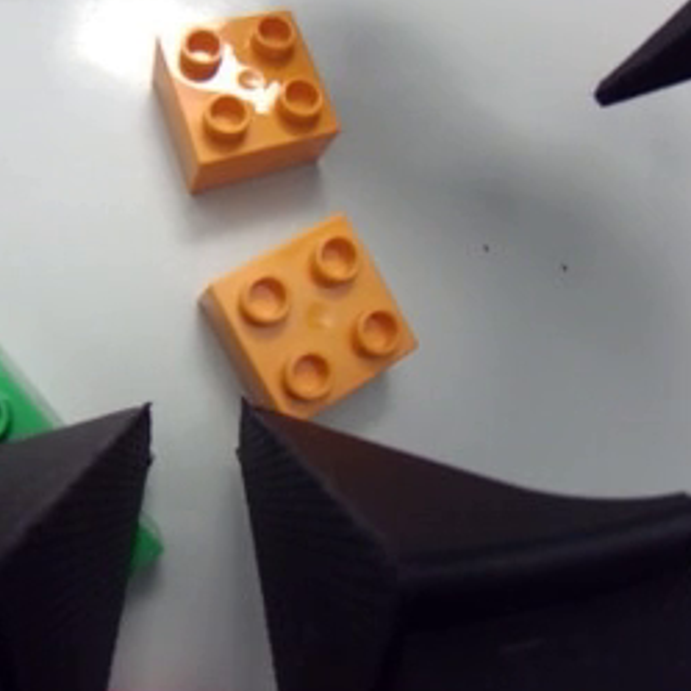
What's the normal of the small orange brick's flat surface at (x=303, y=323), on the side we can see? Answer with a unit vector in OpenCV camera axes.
(0.31, -0.10, -0.95)
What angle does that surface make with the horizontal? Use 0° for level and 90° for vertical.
2 deg
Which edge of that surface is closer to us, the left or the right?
Left
